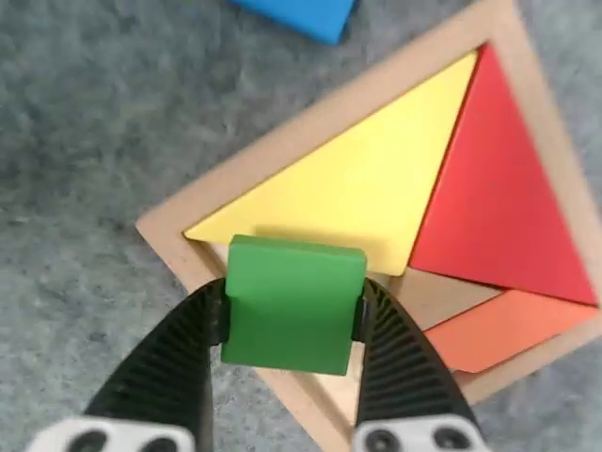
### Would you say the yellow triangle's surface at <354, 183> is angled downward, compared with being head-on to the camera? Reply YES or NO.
YES

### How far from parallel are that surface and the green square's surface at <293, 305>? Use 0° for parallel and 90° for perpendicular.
4°

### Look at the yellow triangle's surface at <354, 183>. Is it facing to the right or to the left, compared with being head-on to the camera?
Right

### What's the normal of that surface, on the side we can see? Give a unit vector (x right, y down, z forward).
[0.09, 0.33, -0.94]

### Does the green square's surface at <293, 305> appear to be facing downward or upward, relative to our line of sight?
Down

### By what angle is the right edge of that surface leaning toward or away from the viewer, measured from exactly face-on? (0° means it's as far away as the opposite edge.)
2° away

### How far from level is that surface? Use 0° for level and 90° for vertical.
6°

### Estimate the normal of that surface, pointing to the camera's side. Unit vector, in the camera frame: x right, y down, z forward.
[0.05, 0.27, -0.96]

